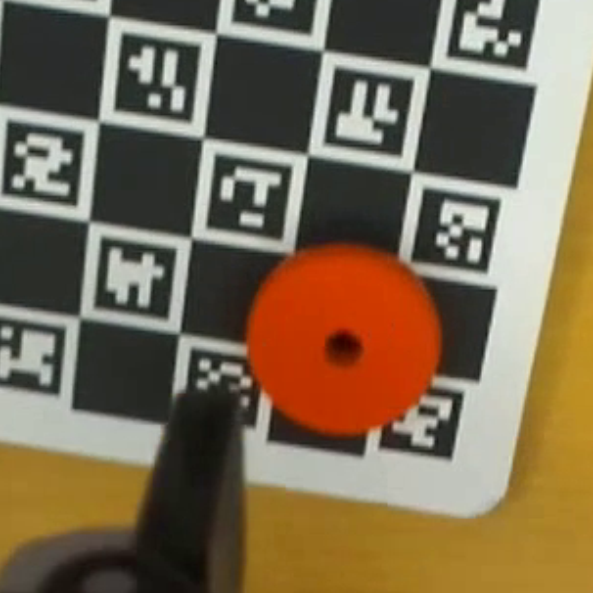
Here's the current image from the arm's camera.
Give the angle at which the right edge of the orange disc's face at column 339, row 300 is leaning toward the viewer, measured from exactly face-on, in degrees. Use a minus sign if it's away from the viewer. 4
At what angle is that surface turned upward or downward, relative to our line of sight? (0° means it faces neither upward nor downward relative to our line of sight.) downward by 18°
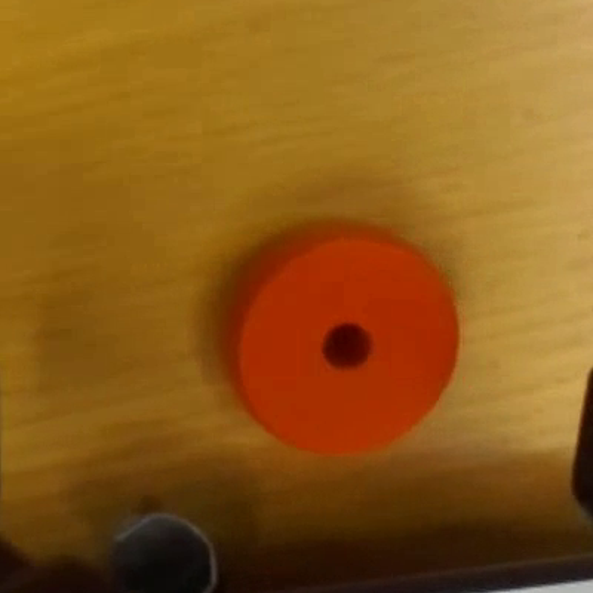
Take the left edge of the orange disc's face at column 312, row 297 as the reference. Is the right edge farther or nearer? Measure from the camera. farther
